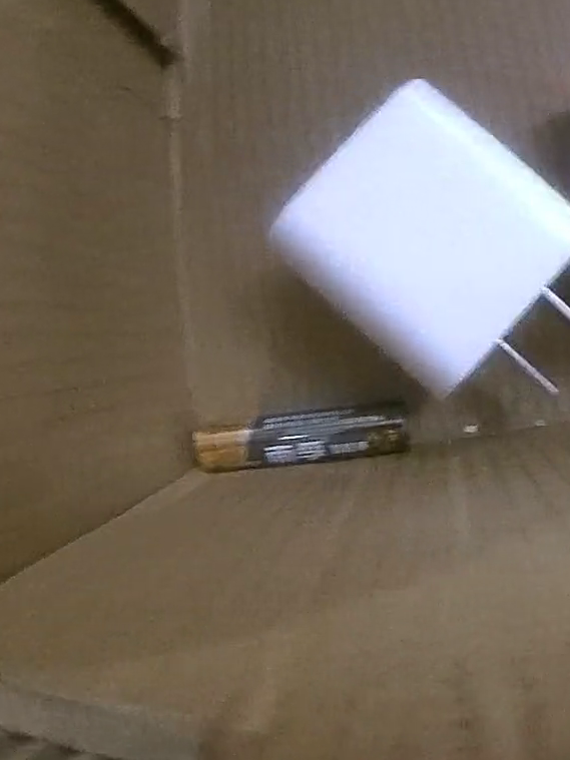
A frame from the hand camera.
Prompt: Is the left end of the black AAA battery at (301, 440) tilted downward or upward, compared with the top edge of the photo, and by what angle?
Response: Downward by 7 degrees.

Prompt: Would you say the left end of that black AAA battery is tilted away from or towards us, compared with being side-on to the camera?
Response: Away from us.

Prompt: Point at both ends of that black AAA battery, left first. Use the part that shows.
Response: (193, 453) and (408, 425)

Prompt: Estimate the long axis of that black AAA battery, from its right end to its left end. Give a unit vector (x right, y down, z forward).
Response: (-0.96, 0.14, 0.25)

